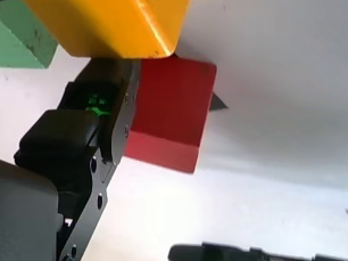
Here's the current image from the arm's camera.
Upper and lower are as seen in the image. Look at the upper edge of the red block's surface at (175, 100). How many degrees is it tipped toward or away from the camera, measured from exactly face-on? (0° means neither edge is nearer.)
Away by 25 degrees
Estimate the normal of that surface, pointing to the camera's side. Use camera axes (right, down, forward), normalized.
x=0.03, y=-0.37, z=-0.93
